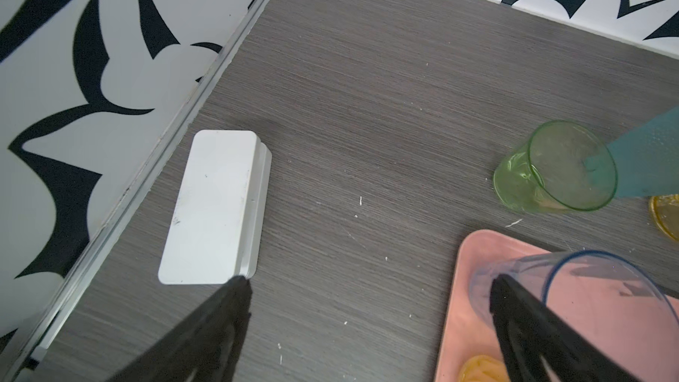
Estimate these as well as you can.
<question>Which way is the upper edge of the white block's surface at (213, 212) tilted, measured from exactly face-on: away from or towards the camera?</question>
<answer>Away</answer>
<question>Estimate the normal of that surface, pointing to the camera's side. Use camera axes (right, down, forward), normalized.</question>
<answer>(-0.05, -0.22, -0.97)</answer>
